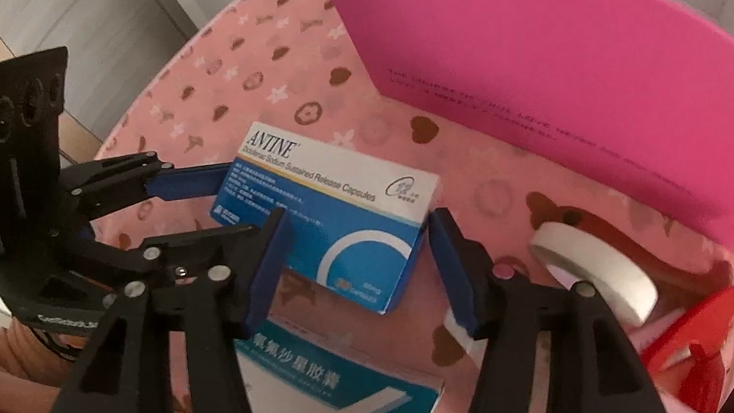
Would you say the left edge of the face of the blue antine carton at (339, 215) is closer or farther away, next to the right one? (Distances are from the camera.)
farther away
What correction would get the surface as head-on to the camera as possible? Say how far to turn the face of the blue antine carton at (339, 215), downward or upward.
turn it 8 degrees down
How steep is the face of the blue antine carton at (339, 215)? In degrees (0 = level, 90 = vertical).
12 degrees
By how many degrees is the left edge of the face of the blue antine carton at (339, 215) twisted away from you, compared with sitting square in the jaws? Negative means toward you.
21
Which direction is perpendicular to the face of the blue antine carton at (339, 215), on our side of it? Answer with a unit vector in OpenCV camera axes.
[-0.33, -0.15, -0.93]
